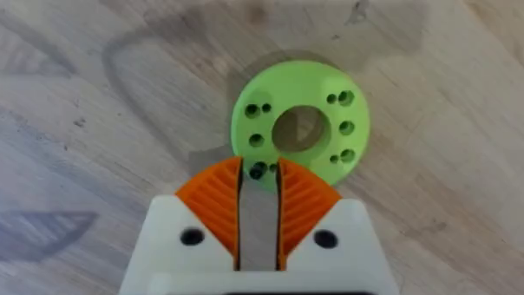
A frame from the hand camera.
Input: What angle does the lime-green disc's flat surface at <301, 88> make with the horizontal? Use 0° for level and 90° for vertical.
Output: 1 degree.
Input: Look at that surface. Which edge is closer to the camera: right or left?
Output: Left.
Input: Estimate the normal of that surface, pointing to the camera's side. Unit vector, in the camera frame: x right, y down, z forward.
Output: (0.10, 0.30, -0.95)
